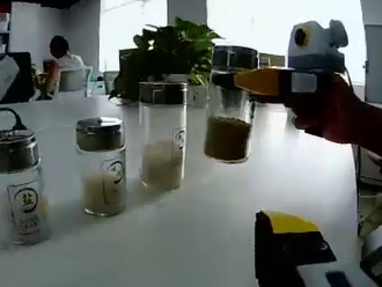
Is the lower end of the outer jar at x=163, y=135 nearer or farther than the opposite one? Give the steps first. Ends: lower x=164, y=189; upper x=161, y=82
Axis, upper to lower (right, down, forward): x=0.00, y=0.97, z=0.26
Result: Farther
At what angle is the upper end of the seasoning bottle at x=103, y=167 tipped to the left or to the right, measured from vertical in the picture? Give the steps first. Ends: upper x=101, y=117; lower x=105, y=216
Result: Left by 2°
